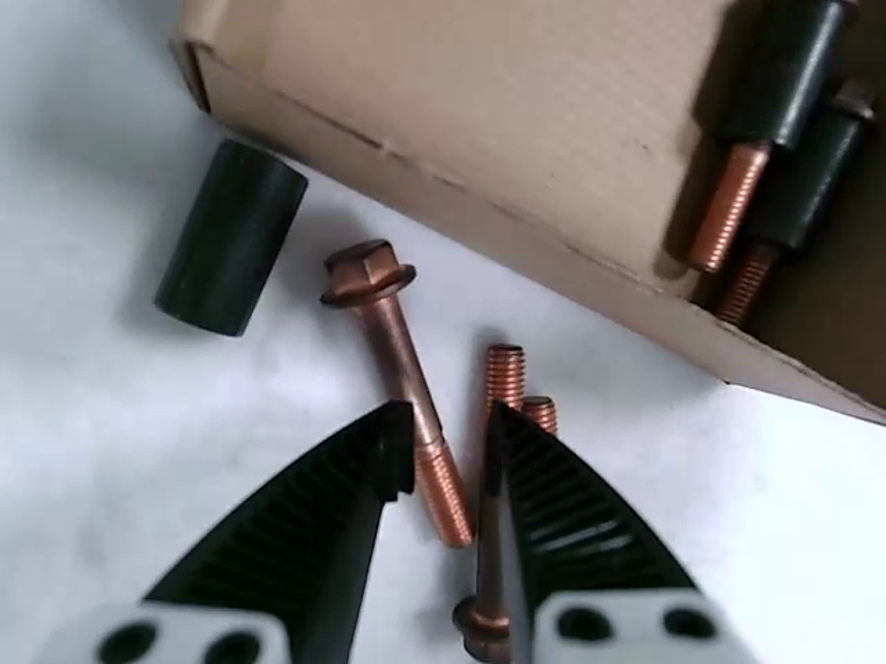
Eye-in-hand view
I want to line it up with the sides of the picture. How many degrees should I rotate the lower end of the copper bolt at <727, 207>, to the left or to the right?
turn it right by 23°
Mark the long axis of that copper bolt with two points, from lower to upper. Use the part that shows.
<700, 269> and <756, 140>
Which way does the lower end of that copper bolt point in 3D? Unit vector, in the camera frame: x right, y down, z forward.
(-0.38, 0.93, 0.06)
